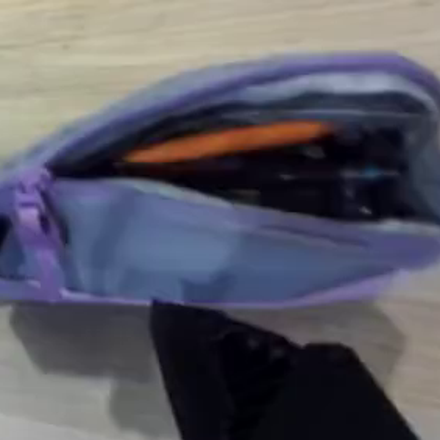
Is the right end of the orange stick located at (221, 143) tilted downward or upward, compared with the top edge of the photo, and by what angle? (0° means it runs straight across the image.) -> 9 degrees up
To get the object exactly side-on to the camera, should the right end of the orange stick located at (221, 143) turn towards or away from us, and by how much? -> Turn it 20 degrees towards us
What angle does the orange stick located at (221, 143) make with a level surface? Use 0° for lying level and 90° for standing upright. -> 24 degrees
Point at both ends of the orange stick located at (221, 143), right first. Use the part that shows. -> (331, 126) and (123, 158)
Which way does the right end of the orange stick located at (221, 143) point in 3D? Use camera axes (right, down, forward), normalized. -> (0.94, -0.13, 0.32)
